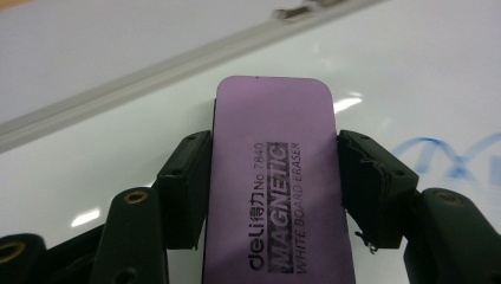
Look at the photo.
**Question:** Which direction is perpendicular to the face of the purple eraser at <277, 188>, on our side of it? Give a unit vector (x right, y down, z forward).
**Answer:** x=0.04, y=-0.42, z=-0.91

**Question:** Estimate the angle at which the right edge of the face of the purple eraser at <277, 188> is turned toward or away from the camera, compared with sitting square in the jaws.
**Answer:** 2 degrees away from the camera

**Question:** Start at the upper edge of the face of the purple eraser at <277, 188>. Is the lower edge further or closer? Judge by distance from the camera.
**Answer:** Closer

